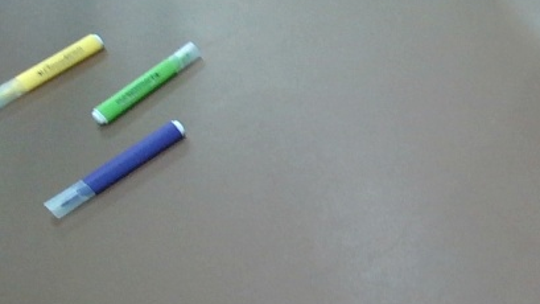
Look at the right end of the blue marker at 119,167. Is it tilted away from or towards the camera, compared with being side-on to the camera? away
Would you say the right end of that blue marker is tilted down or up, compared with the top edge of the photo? up
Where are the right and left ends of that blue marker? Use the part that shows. 182,125 and 50,212
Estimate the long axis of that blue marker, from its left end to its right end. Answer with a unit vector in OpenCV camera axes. (0.75, -0.56, 0.35)
